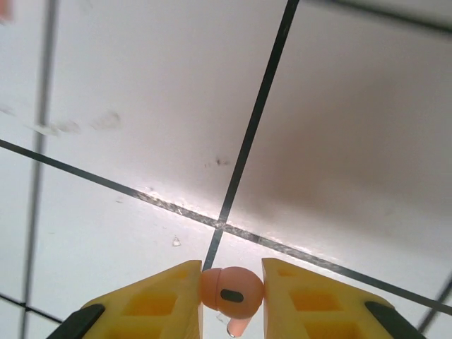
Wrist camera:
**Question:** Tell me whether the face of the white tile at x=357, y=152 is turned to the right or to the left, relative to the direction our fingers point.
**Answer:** left

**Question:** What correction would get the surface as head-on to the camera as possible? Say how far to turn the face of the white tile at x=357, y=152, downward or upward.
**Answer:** turn it up by 11°

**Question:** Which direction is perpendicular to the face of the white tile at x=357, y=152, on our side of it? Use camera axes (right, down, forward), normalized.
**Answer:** (-0.20, 0.24, -0.95)

